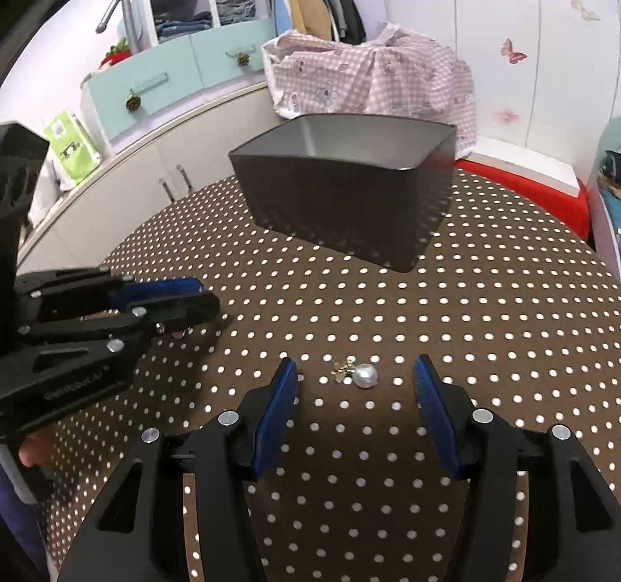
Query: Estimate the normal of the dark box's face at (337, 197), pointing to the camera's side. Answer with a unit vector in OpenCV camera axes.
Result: (-0.58, 0.69, -0.42)
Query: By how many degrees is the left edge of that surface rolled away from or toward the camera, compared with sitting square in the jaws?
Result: 31° away.
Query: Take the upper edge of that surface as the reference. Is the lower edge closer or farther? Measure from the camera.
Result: Farther.
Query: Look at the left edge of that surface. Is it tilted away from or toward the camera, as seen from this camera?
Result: Away.
